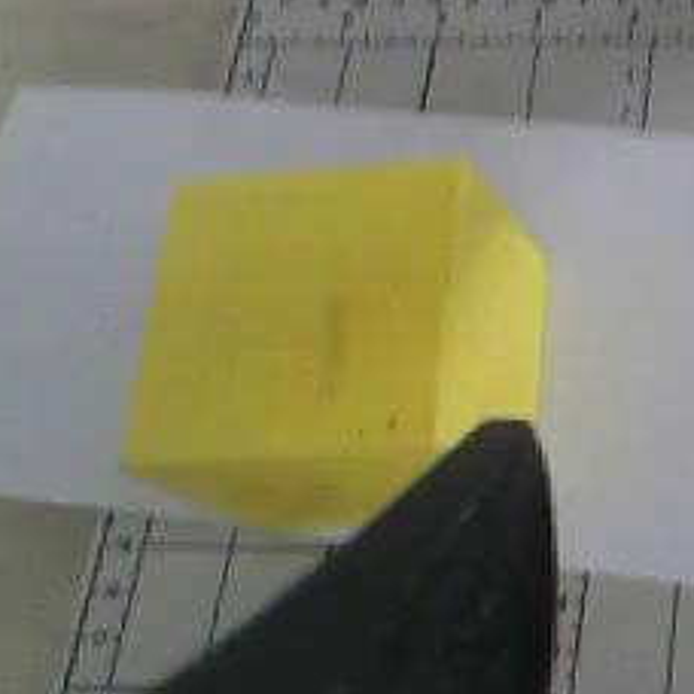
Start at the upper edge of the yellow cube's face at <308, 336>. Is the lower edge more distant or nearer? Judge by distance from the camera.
Nearer
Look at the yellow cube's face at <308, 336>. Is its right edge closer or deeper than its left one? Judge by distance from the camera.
Closer
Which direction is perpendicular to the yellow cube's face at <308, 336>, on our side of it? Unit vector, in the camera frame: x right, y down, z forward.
x=-0.39, y=-0.35, z=-0.85
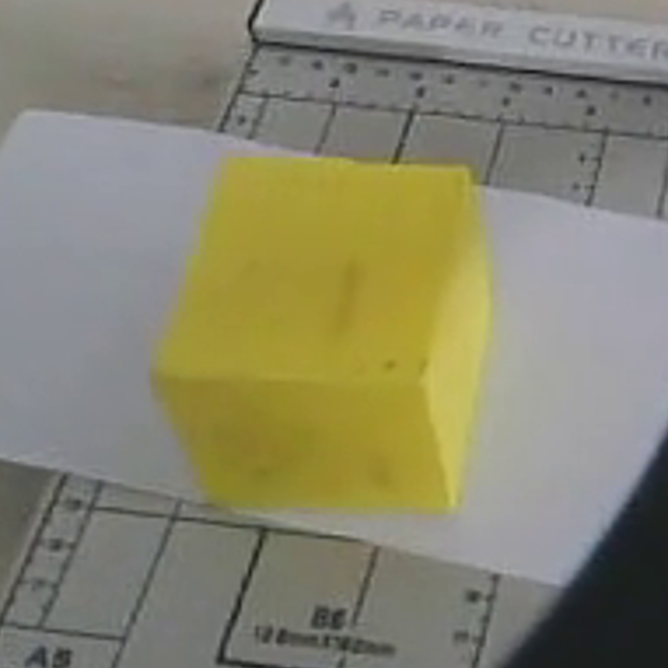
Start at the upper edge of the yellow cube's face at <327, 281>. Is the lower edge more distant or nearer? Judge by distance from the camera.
Nearer
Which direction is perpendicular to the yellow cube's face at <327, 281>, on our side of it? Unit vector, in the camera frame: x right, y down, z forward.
x=-0.17, y=-0.55, z=-0.82
